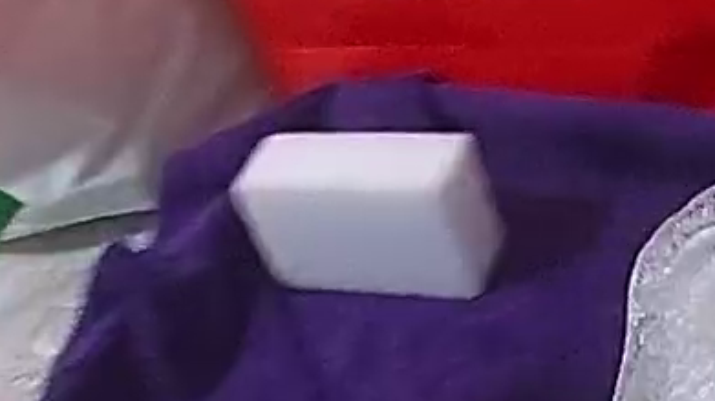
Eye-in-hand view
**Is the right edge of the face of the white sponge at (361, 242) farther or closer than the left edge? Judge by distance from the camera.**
Closer.

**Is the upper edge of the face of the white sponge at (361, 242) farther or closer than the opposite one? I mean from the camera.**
Closer.

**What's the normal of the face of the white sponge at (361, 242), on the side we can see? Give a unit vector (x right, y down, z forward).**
[-0.39, 0.64, -0.66]

